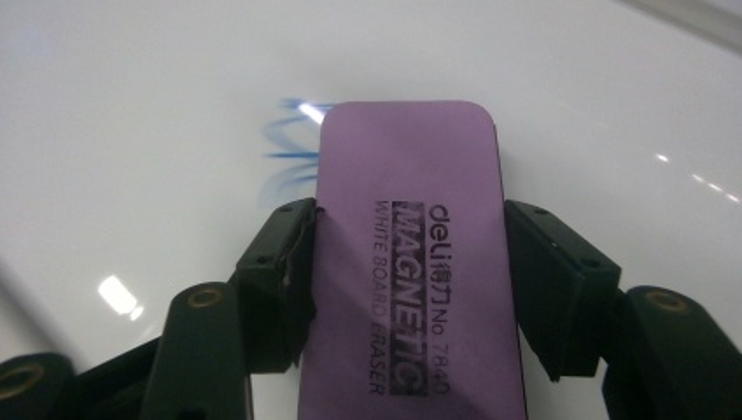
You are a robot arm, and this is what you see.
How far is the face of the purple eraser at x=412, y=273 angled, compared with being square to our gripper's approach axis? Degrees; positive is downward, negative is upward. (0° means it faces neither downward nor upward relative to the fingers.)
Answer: -36
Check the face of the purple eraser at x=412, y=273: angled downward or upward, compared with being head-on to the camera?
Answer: up
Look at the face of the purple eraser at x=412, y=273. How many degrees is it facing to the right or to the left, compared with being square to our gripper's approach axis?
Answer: left by 5°
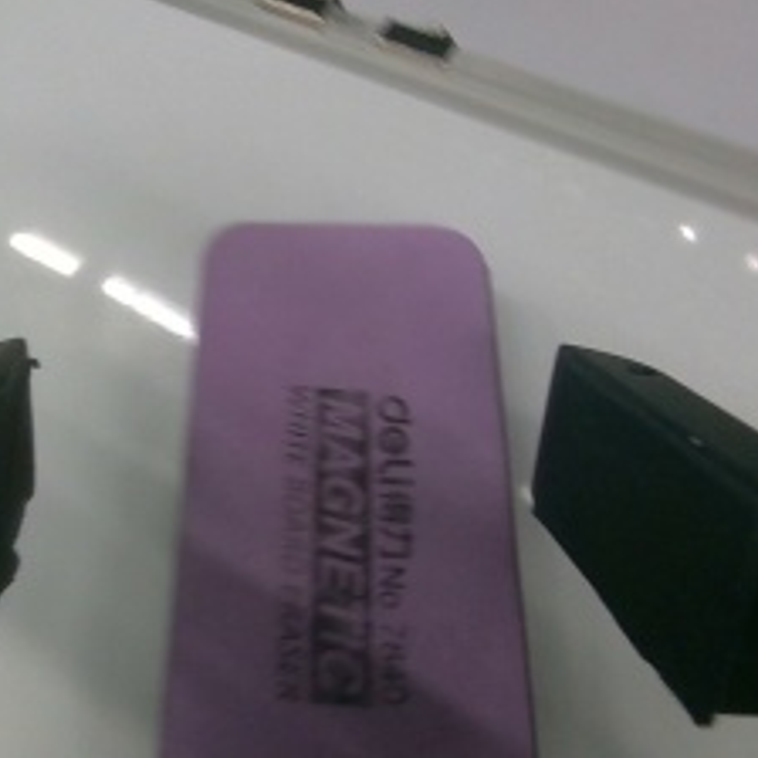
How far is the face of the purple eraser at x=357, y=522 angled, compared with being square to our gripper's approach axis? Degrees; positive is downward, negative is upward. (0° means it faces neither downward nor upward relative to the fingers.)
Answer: -42
